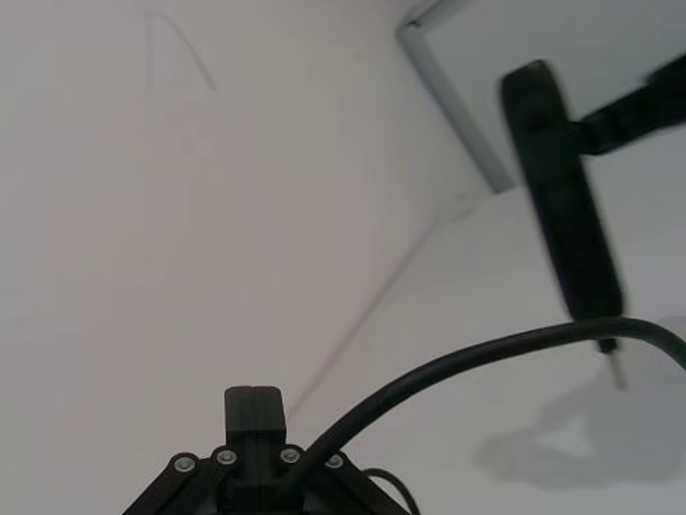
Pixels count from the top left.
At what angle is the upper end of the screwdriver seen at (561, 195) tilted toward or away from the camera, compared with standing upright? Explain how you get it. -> Ends: upper (520, 68); lower (600, 320)
Axis, lower to upper (right, down, forward): (-0.35, -0.94, -0.04)
Up: (-0.47, -0.84, -0.28)
Result: away by 16 degrees
